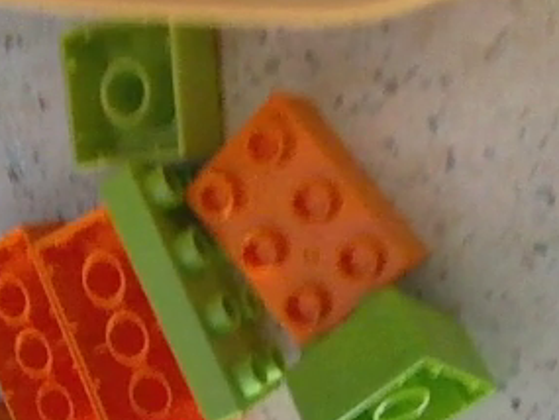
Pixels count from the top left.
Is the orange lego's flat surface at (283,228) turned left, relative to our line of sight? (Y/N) Y
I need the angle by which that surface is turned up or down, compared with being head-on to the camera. 1° down.
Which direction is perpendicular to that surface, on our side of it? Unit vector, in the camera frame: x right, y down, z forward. (-0.31, -0.01, -0.95)
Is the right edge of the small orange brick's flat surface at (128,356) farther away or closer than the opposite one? Closer.
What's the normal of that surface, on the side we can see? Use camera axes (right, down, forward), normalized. (-0.37, 0.01, -0.93)
